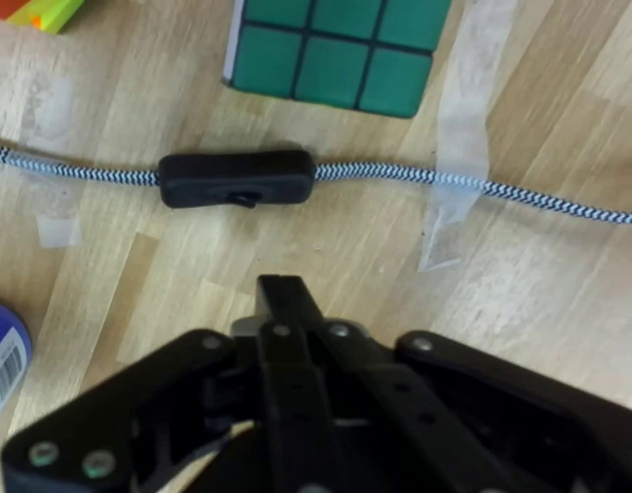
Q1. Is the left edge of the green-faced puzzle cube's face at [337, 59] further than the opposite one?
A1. No

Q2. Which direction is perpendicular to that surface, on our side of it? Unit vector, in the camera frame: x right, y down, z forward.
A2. x=0.21, y=0.34, z=-0.91

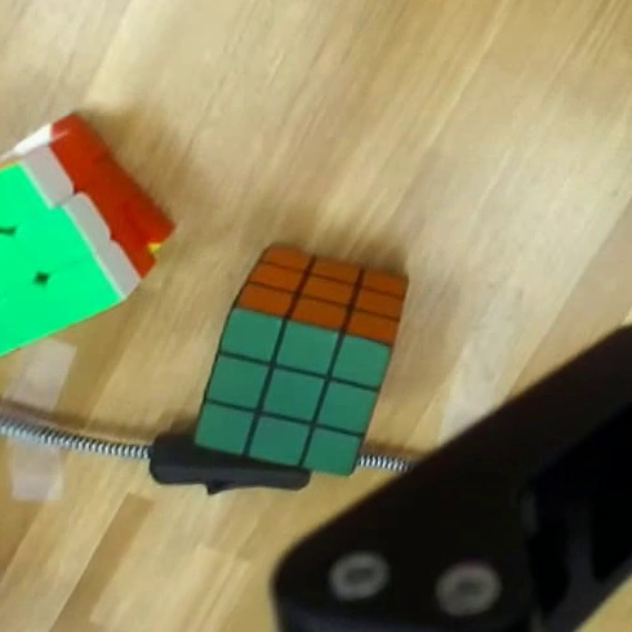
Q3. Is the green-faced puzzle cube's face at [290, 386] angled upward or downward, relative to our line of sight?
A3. Down

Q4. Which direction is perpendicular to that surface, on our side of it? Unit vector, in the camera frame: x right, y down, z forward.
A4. x=-0.15, y=0.42, z=-0.89

